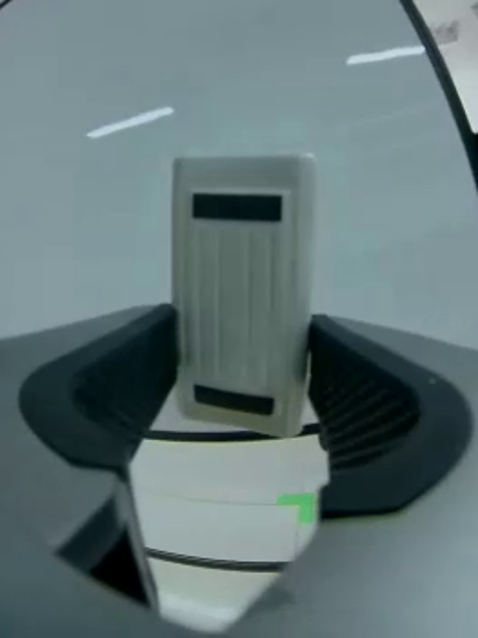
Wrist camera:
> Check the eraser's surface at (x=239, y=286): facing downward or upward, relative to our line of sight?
downward
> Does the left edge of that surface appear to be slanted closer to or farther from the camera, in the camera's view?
farther from the camera
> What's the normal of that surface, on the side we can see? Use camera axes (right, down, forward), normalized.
[-0.23, 0.45, -0.86]
